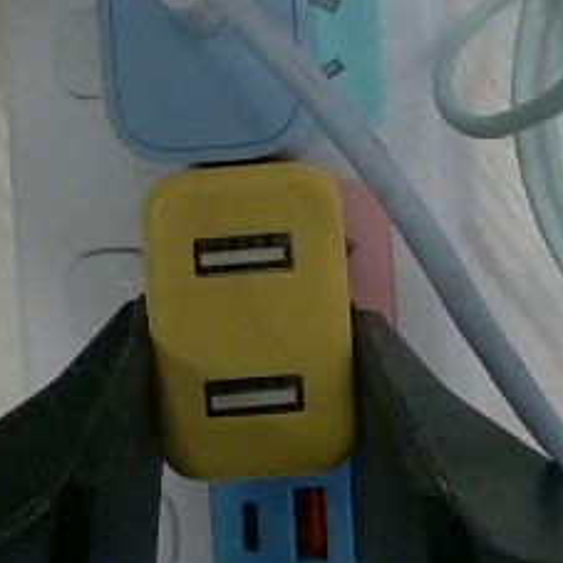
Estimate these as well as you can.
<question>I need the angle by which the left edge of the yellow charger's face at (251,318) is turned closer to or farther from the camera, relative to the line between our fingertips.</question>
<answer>Farther from the camera by 1°.</answer>
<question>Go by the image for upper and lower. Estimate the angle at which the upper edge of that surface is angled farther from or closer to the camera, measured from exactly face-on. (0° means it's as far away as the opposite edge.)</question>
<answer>Closer to the camera by 7°.</answer>
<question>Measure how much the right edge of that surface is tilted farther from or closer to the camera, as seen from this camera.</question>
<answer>Closer to the camera by 2°.</answer>
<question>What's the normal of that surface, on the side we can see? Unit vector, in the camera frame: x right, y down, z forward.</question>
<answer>(-0.01, 0.08, -1.00)</answer>
